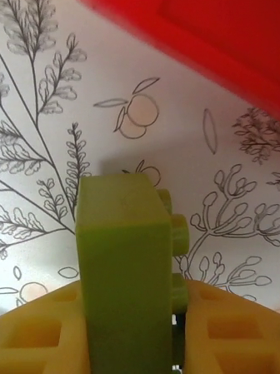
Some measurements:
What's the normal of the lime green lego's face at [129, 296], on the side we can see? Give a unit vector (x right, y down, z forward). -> [0.11, 0.33, -0.94]
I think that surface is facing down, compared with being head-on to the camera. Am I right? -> yes
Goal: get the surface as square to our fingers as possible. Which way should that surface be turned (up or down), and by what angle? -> turn it down by 8 degrees
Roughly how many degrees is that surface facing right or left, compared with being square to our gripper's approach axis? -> right by 5 degrees
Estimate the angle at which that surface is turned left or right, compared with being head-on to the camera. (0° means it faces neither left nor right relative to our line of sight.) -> right by 6 degrees
